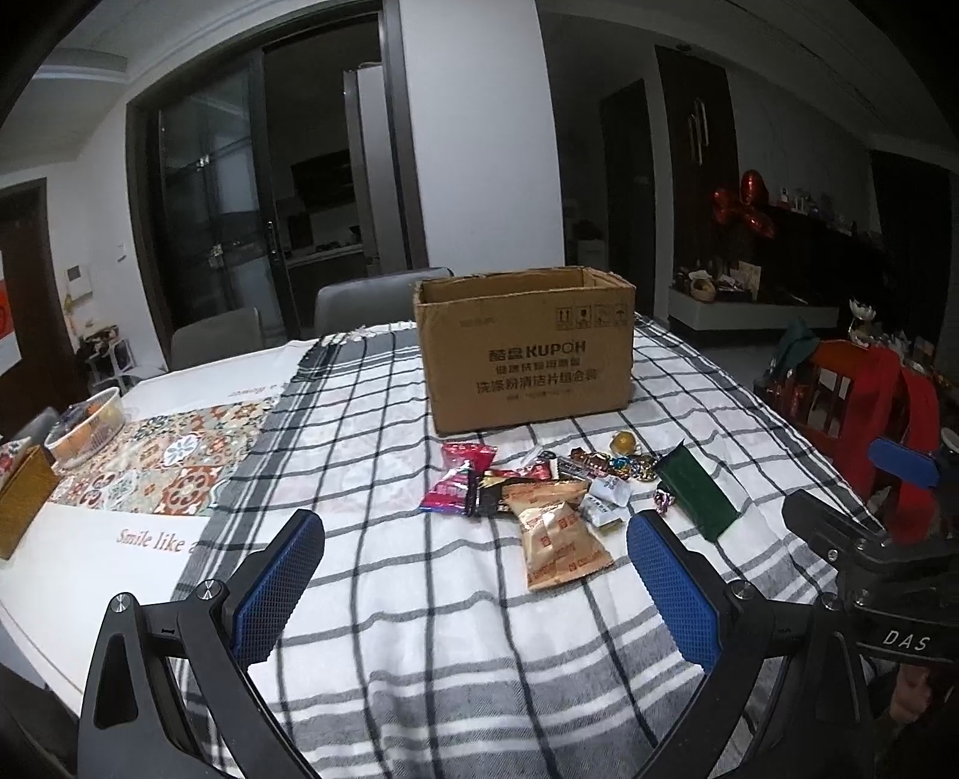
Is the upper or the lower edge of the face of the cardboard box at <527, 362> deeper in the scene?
Lower.
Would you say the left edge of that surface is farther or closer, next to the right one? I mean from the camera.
Closer.
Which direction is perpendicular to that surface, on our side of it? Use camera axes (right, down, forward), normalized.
x=0.11, y=0.47, z=-0.88
